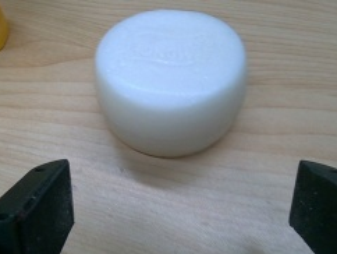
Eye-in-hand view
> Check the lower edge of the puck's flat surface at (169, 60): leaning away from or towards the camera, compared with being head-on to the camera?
Towards the camera
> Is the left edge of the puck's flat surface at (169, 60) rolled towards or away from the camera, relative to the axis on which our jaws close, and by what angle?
Away from the camera by 3°
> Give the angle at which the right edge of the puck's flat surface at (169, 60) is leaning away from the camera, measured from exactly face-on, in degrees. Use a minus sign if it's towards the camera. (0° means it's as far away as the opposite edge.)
-1
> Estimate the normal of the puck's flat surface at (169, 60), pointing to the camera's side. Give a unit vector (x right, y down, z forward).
x=-0.01, y=-0.59, z=-0.81
